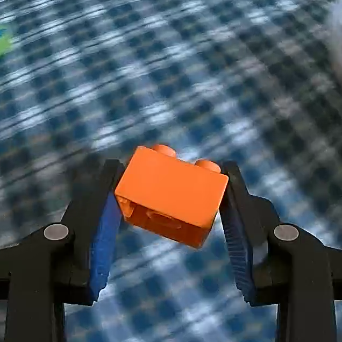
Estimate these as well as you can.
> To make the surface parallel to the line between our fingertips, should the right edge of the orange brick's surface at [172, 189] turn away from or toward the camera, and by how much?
turn it 6 deg toward the camera
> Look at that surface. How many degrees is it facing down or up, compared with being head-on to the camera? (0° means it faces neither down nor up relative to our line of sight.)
20 deg up
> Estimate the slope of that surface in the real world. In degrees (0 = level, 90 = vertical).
7 deg
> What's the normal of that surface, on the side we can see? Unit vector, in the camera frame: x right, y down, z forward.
(0.13, -0.39, -0.91)
